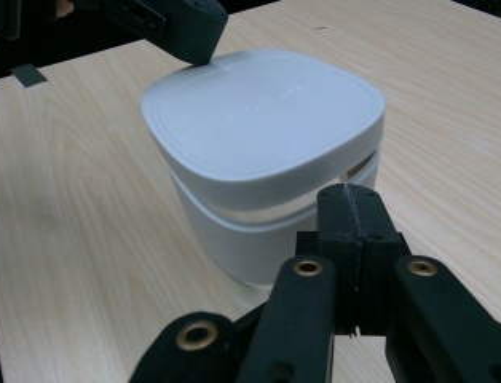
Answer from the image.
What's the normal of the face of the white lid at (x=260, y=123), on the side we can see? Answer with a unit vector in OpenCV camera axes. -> [-0.16, -0.66, -0.73]
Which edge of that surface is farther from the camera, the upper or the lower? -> upper
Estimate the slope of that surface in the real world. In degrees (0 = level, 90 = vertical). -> 2 degrees
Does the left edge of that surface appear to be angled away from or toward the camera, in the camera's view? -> away
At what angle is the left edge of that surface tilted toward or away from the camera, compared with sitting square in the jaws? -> away by 2 degrees
